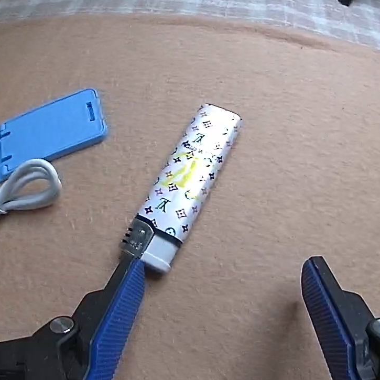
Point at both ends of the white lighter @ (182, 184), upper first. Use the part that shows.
(225, 107) and (140, 262)
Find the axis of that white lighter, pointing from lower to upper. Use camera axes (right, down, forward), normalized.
[0.44, -0.83, 0.34]
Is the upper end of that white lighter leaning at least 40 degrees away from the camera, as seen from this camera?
No
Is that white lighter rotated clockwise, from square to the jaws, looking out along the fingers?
Yes
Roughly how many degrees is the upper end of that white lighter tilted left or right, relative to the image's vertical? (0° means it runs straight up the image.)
29 degrees right
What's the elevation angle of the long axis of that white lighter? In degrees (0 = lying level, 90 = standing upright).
0 degrees
